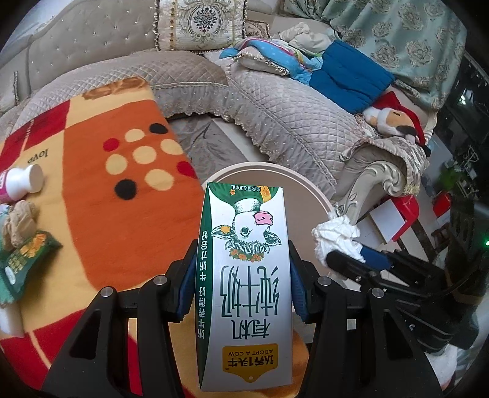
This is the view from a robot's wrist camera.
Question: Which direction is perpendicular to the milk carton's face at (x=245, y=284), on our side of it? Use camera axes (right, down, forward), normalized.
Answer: [0.10, -0.47, -0.87]

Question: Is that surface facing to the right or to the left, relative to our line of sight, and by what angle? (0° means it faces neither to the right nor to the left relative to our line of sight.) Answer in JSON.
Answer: {"direction": "right", "degrees": 6}

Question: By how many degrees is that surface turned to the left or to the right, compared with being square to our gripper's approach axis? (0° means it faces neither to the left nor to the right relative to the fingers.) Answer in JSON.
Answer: {"direction": "right", "degrees": 6}

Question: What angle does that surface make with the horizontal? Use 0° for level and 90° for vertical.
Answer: 9 degrees.

